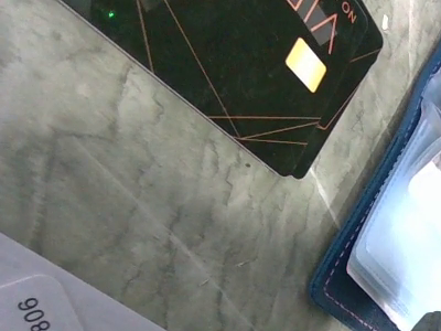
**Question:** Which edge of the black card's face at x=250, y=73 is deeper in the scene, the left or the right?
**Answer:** The right edge

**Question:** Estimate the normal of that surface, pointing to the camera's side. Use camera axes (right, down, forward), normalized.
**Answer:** [0.53, 0.03, -0.85]

